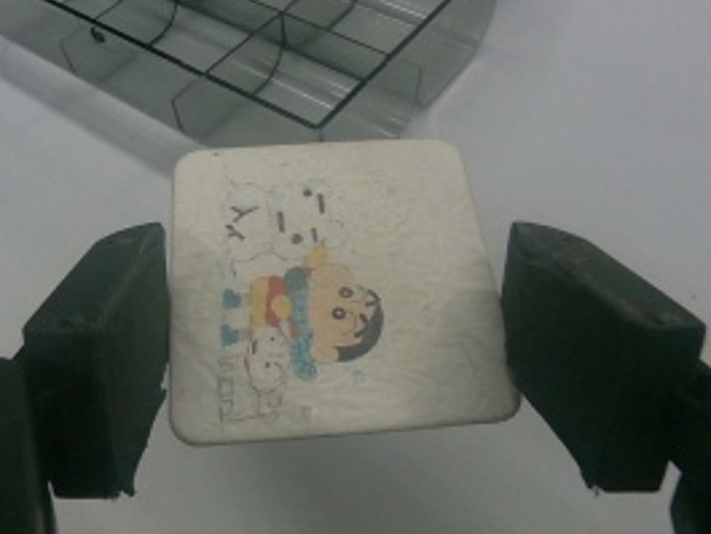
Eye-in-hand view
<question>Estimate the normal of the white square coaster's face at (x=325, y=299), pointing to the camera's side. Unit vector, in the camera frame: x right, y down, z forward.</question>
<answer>(0.11, -0.37, -0.92)</answer>
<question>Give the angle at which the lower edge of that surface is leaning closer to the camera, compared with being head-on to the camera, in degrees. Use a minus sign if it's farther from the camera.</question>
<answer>19</answer>
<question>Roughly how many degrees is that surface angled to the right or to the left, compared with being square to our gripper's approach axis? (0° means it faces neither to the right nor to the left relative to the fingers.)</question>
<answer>0°</answer>
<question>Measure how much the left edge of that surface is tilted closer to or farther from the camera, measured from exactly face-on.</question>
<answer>closer to the camera by 4°</answer>
